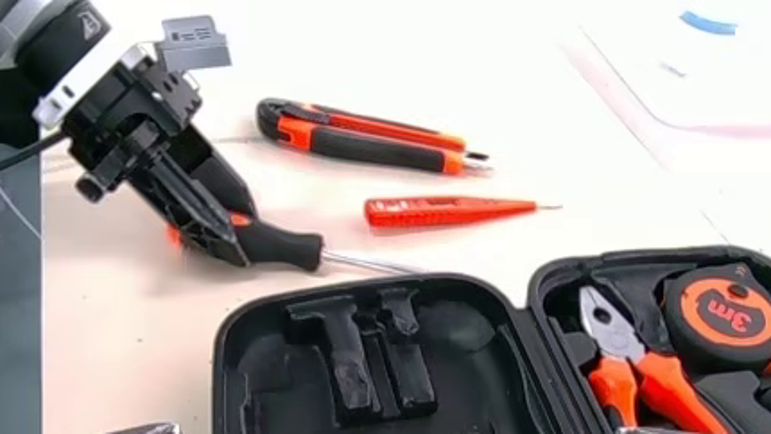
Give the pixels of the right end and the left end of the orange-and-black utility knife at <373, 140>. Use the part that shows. <489, 164> and <256, 117>
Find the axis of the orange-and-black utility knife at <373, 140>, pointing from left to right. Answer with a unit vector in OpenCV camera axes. x=0.98, y=0.20, z=-0.04
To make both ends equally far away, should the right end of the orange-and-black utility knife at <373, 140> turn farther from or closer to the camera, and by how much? Turn it 4° farther from the camera
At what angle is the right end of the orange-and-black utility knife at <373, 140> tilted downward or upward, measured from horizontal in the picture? 11° down
